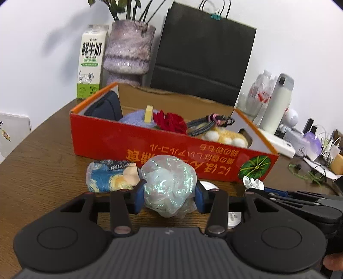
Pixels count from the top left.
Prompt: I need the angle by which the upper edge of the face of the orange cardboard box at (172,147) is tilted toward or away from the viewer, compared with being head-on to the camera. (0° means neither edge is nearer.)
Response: Toward by 36 degrees

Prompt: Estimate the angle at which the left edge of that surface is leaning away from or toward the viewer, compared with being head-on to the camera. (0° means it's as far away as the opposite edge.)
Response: 0 degrees

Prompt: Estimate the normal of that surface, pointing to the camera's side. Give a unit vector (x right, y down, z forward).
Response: x=0.00, y=0.55, z=-0.83

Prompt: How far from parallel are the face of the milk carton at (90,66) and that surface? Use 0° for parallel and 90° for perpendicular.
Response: 15 degrees

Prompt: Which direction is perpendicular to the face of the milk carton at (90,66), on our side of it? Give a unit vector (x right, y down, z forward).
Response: x=0.26, y=0.51, z=-0.82

